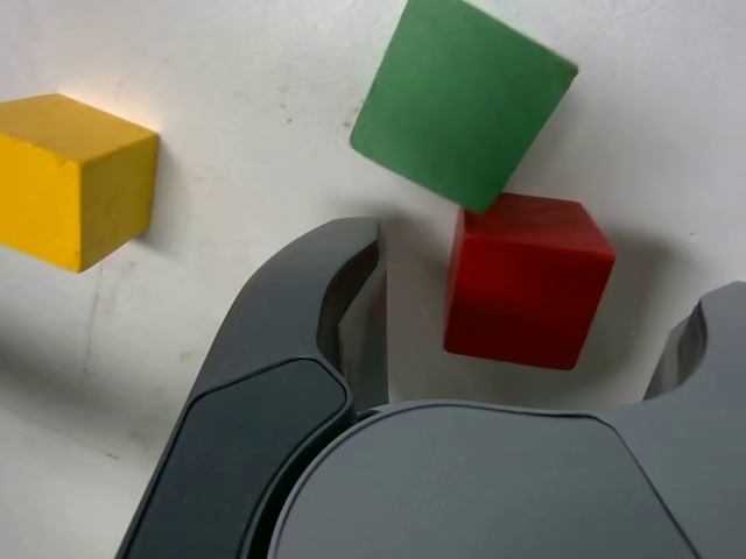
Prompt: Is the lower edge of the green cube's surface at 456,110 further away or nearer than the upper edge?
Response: further away

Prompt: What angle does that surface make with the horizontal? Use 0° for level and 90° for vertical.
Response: 2 degrees

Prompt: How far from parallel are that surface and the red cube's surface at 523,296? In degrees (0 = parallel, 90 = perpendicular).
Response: 9 degrees

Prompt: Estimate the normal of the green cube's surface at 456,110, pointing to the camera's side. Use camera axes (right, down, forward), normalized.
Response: x=-0.15, y=0.52, z=-0.84

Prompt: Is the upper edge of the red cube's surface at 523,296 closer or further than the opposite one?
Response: closer

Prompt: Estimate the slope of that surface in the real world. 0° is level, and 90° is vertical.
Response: 9 degrees

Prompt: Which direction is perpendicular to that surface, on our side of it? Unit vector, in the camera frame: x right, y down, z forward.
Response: x=-0.12, y=0.39, z=-0.91

